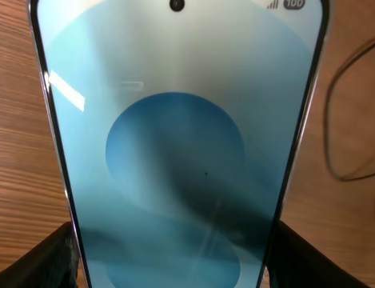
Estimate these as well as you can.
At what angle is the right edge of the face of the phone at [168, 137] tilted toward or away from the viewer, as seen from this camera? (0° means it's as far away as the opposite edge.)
away by 1 degree
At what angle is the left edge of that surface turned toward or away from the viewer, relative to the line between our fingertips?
toward by 2 degrees
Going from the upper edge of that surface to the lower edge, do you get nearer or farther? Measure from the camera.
farther
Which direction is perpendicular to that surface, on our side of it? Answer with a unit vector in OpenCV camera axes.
[0.08, 0.40, -0.91]
